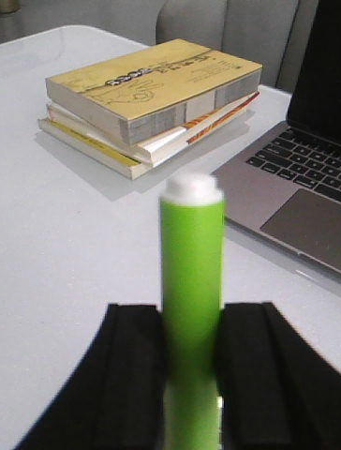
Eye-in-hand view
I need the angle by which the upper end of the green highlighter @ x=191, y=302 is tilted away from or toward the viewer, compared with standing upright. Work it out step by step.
Ends: upper x=191, y=172; lower x=191, y=449
Axis, lower to upper (right, down, forward): (-0.01, -0.93, -0.36)
Up: (0.01, -0.75, -0.66)
Result: Away by 20 deg.
